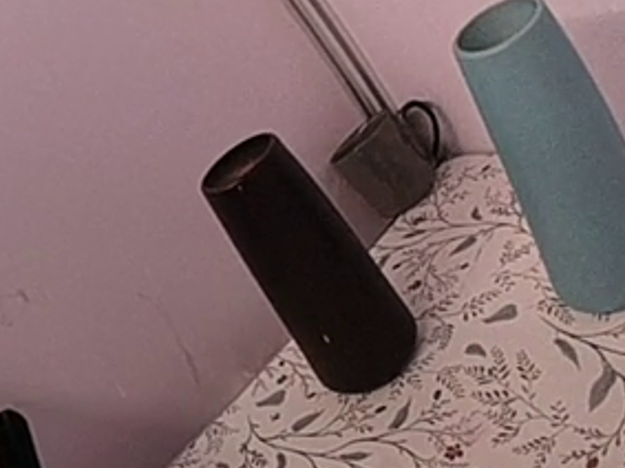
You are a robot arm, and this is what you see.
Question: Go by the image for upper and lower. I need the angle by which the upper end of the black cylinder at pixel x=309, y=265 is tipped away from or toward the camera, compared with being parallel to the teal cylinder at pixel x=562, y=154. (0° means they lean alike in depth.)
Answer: Away by 1°.

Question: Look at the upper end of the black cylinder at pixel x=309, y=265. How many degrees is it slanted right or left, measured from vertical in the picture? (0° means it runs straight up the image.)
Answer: Left by 36°.

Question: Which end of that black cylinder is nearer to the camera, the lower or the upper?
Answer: Upper.

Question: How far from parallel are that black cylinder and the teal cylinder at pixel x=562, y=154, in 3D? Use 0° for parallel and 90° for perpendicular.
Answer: 2°.

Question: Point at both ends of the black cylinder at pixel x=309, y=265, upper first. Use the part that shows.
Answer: x=225, y=154 and x=388, y=381

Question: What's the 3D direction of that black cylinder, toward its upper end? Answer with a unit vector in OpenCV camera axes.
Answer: x=-0.54, y=-0.74, z=-0.40

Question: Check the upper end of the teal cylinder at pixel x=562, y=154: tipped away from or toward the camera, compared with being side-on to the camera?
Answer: Toward.

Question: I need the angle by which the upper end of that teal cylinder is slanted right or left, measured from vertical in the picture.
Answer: Left by 23°.

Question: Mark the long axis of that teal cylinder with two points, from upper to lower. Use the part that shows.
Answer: x=490, y=6 and x=620, y=308

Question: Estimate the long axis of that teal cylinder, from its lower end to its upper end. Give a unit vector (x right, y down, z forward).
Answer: x=-0.51, y=-0.76, z=-0.41

